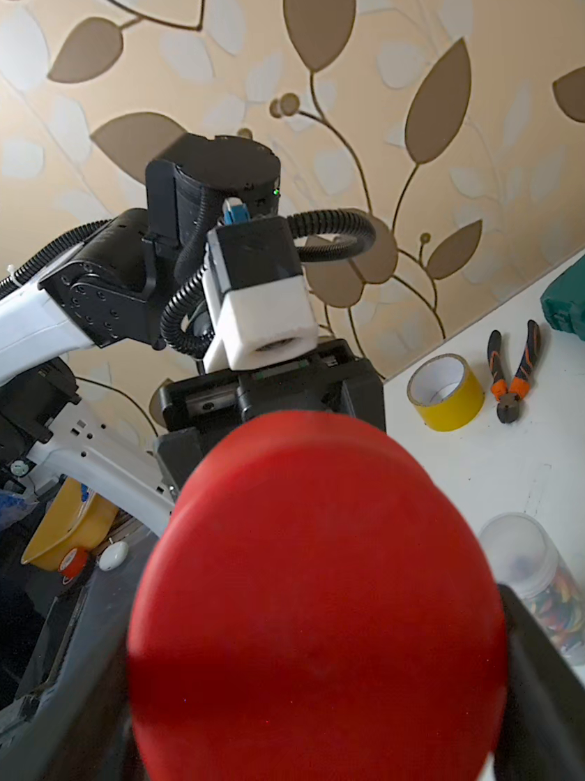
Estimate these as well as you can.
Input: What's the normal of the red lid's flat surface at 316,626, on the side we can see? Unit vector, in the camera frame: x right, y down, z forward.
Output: [0.02, 0.06, -1.00]
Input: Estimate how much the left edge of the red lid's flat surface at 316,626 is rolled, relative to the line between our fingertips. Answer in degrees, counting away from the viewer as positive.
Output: -3
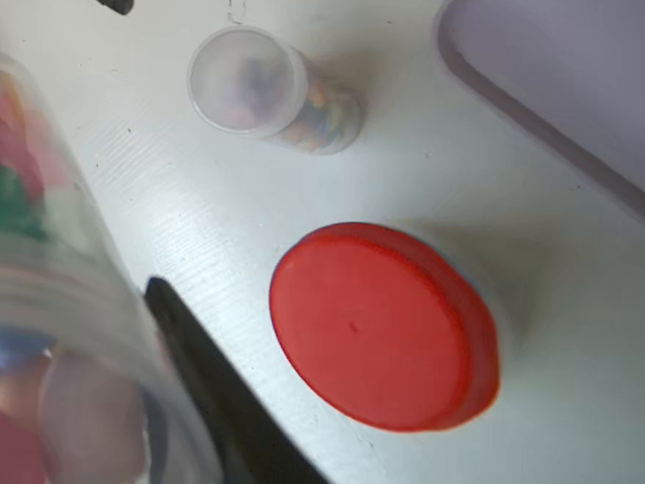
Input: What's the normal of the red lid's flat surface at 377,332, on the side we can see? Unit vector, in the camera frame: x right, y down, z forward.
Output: [-0.28, 0.06, -0.96]
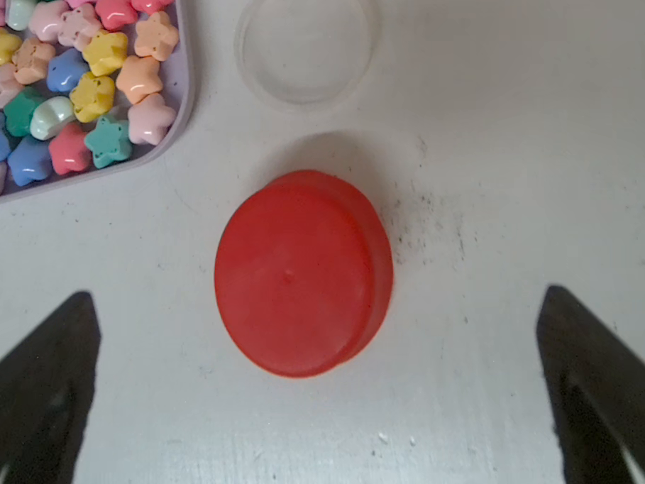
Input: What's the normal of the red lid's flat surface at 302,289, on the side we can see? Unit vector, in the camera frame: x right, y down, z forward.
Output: [-0.20, 0.10, -0.97]
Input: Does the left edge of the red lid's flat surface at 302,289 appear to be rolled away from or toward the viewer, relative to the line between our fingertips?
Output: Away from the viewer.
